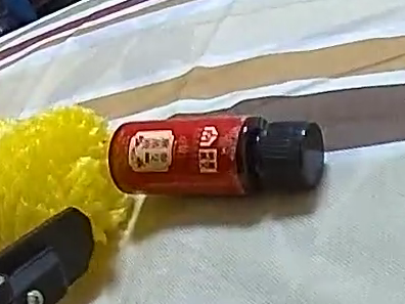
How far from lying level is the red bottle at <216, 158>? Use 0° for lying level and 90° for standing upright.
10°
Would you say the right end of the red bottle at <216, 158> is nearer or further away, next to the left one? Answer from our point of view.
nearer
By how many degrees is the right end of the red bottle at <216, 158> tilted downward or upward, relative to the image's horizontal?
1° downward
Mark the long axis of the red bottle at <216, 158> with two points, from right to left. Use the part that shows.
<325, 160> and <108, 157>
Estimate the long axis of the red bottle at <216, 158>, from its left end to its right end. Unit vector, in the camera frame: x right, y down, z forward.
(0.91, 0.02, -0.42)
